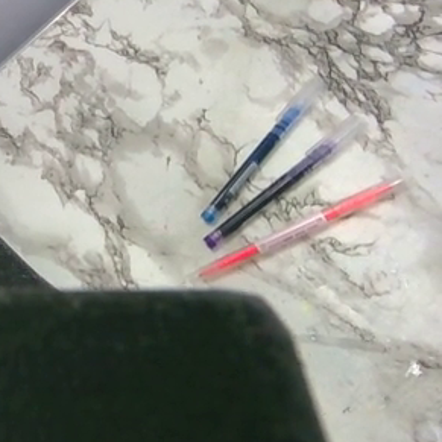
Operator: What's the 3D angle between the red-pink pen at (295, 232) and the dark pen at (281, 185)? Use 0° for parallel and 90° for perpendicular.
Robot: 14 degrees
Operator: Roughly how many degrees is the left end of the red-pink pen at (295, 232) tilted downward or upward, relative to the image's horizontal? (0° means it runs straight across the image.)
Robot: 25 degrees downward
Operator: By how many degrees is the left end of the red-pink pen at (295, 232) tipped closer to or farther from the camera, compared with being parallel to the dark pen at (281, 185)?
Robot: 6 degrees farther from the camera
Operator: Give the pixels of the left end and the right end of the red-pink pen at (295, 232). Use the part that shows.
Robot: (200, 276) and (402, 182)
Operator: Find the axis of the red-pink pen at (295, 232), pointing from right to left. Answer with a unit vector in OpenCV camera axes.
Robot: (-0.87, 0.48, 0.07)
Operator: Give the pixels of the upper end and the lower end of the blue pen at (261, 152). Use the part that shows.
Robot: (321, 80) and (205, 220)
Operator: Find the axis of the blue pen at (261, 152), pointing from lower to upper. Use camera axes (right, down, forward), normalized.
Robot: (0.61, -0.77, 0.21)
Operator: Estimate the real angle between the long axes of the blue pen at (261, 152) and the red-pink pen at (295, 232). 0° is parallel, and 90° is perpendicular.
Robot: 28 degrees
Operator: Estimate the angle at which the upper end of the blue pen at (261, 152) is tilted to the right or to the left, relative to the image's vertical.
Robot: 40 degrees to the right
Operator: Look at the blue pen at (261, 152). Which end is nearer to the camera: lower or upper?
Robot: the lower end
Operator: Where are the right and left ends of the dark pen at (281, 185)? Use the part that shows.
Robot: (360, 121) and (207, 245)
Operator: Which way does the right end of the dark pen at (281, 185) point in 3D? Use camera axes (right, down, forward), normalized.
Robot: (0.75, -0.66, 0.04)
